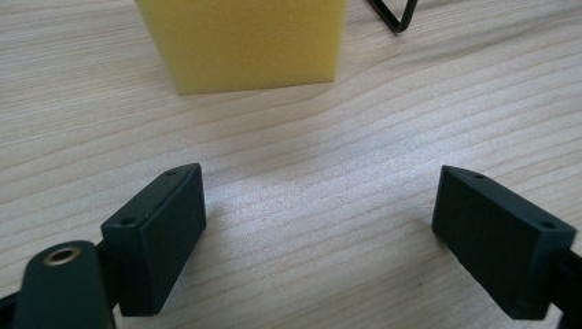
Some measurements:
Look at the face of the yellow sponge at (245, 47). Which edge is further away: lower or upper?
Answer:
the lower edge
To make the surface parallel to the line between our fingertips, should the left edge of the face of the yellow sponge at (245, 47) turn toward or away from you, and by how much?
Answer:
turn it 7° away from me
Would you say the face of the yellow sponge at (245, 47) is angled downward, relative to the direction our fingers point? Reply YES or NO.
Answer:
YES
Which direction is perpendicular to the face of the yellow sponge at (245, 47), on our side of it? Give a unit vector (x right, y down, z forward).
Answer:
(0.12, 0.87, -0.48)
